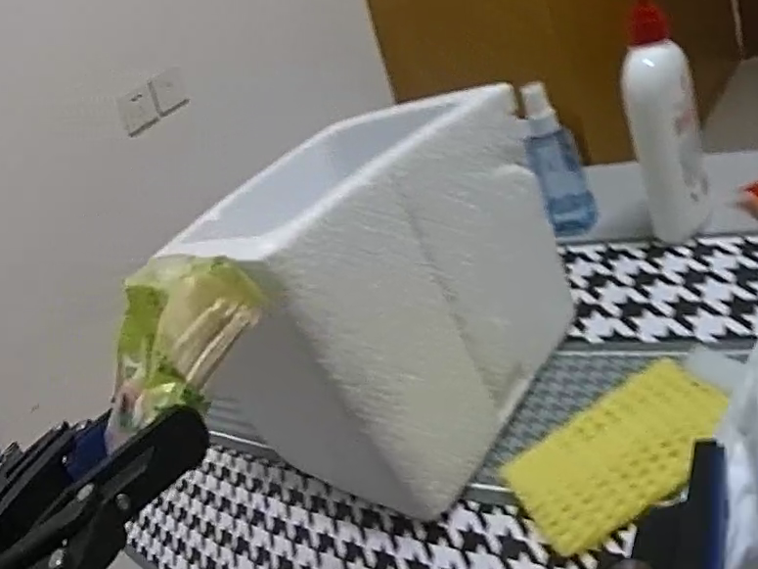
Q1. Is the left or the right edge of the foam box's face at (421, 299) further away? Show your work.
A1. Normal (right, down, forward): (0.63, 0.03, -0.77)
Result: the right edge

